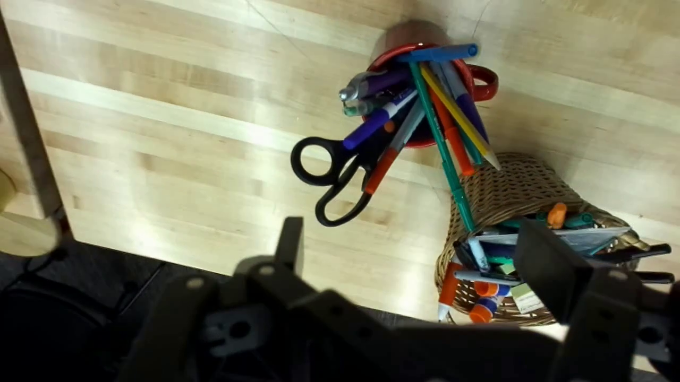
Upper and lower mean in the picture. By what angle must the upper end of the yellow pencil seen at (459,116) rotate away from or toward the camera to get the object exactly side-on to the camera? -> turn it 29 degrees toward the camera
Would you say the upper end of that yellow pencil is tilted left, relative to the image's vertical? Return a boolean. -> true
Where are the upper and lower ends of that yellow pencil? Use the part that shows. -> (418,64) and (500,169)
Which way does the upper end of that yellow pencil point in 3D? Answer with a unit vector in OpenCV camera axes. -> (-0.40, -0.79, 0.47)
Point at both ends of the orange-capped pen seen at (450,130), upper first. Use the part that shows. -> (430,85) and (470,175)
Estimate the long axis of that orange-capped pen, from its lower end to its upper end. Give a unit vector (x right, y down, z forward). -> (-0.27, -0.89, 0.37)
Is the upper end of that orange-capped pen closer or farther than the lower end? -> farther
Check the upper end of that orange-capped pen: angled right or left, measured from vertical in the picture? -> left
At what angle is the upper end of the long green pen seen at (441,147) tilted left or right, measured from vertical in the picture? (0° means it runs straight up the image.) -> 19 degrees left
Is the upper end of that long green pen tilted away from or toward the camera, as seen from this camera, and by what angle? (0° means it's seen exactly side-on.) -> 5 degrees toward the camera
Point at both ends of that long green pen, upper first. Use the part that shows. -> (412,61) and (471,231)
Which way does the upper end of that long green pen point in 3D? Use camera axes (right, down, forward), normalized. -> (-0.36, -0.93, -0.10)
